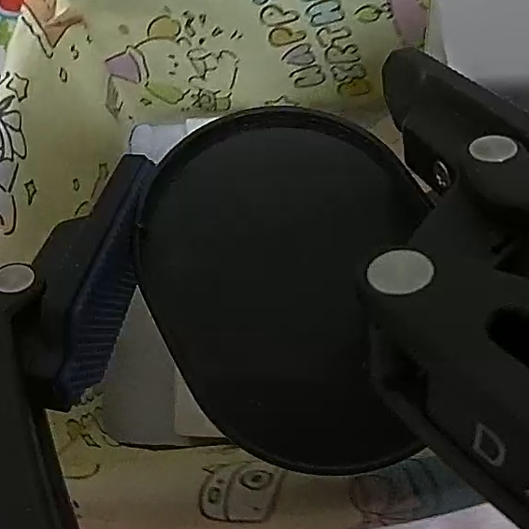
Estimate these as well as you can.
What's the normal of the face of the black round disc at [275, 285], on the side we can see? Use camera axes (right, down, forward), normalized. x=-0.09, y=-0.24, z=-0.97
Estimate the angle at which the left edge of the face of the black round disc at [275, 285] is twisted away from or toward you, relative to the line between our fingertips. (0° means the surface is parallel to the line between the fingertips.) 3° away from me
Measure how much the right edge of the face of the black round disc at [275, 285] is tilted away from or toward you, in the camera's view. 4° toward me
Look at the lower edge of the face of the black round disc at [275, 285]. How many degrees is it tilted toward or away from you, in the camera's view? 12° toward me
